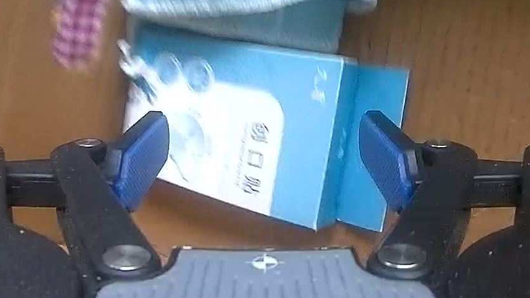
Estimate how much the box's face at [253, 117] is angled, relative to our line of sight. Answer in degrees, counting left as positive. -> 28
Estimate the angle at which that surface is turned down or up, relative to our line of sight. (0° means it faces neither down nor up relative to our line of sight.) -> down by 1°
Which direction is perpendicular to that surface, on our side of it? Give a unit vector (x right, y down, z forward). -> [-0.45, 0.08, -0.89]
